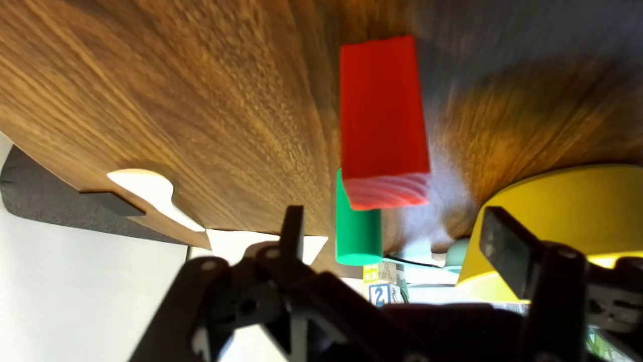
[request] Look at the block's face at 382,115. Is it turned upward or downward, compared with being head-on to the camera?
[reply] Up
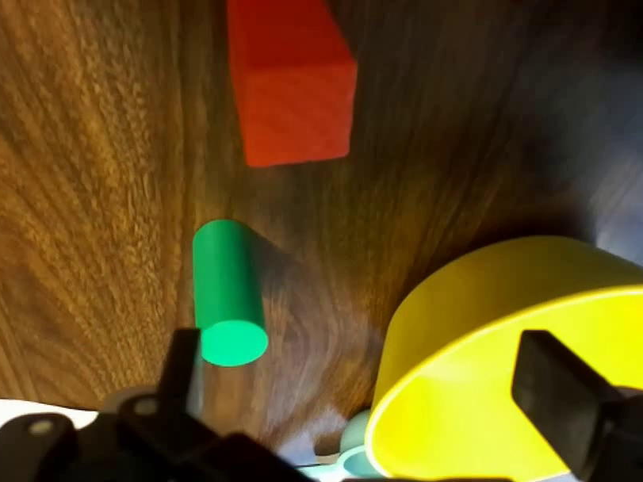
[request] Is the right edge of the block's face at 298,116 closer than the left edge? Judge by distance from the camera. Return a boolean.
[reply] False
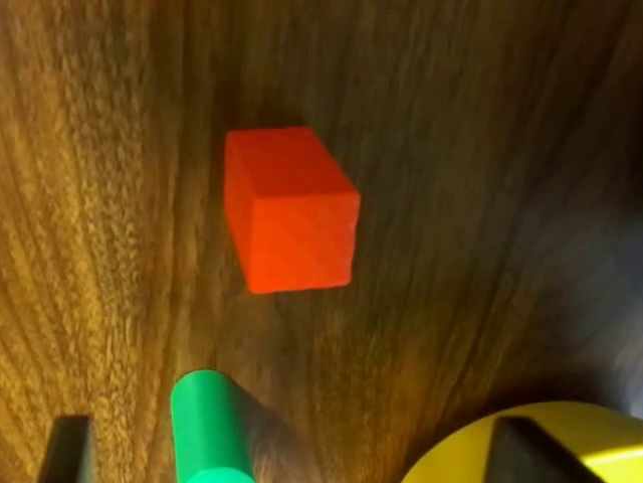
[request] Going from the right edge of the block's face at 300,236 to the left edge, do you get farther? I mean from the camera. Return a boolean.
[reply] False
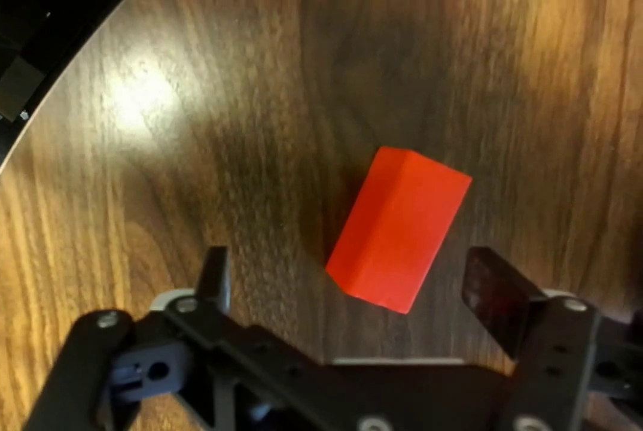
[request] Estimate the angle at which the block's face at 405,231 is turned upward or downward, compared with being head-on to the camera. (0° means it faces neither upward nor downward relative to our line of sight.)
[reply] Down by 13°
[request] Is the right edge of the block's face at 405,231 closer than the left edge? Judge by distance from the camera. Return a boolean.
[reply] False
